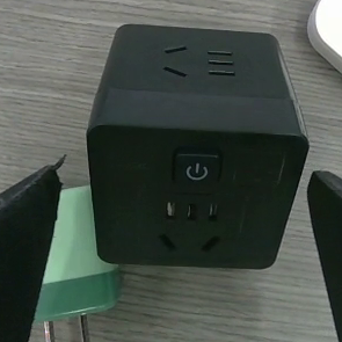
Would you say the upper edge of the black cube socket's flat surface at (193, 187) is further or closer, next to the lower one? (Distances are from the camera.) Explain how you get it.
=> Normal (right, down, forward): x=-0.03, y=0.59, z=-0.81
Result: Closer
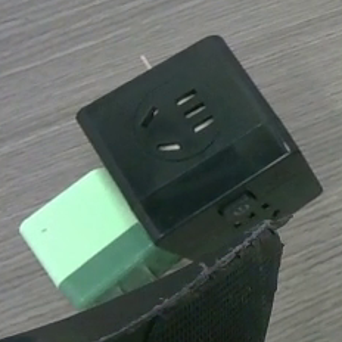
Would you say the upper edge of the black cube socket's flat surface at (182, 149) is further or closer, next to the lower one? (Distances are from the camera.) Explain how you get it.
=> Normal (right, down, forward): x=-0.38, y=-0.29, z=-0.88
Result: Further
